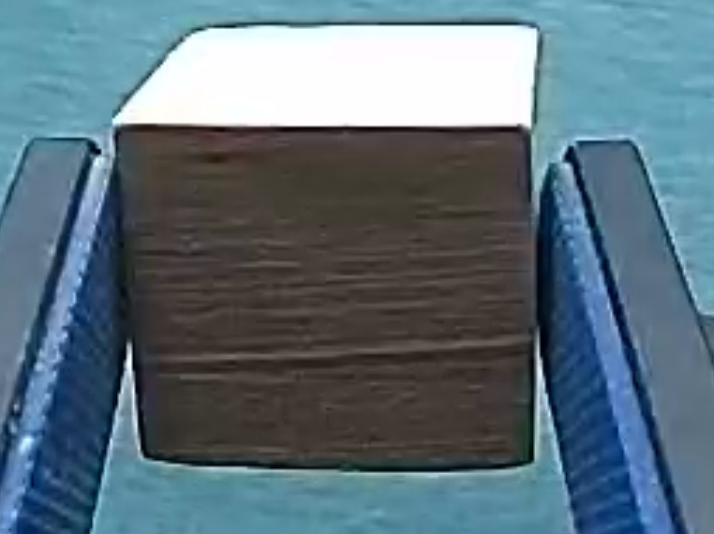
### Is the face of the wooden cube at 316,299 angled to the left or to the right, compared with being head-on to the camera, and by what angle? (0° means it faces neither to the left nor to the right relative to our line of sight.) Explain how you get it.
Normal (right, down, forward): (-0.12, 0.40, -0.91)
Result: 9 degrees left

